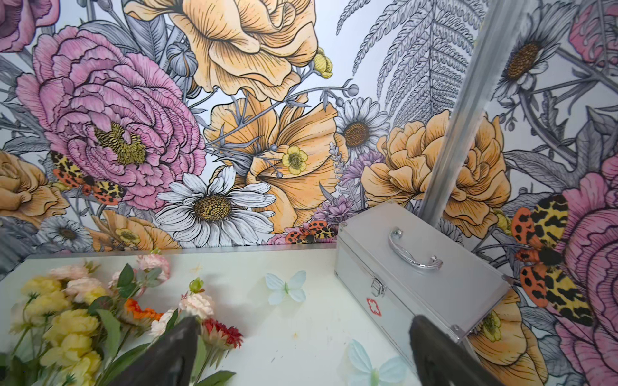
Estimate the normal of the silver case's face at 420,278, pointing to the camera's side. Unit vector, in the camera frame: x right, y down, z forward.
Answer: x=-0.04, y=-0.82, z=-0.58
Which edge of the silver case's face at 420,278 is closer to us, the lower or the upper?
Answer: lower
